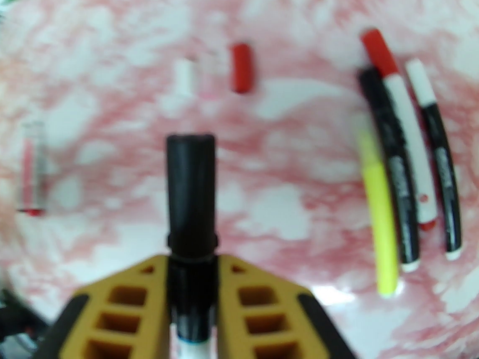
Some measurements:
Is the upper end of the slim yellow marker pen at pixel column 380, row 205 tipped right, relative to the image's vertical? No
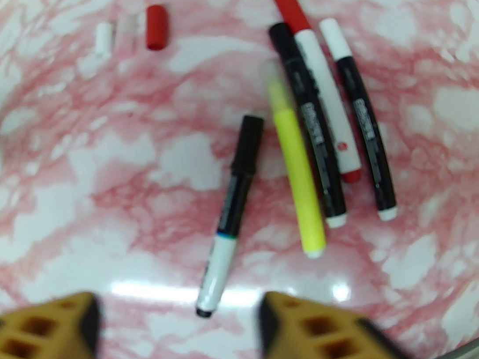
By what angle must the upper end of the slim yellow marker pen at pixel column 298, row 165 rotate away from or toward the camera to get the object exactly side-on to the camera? Turn it 2 degrees toward the camera
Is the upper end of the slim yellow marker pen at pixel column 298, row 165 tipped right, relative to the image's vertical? No
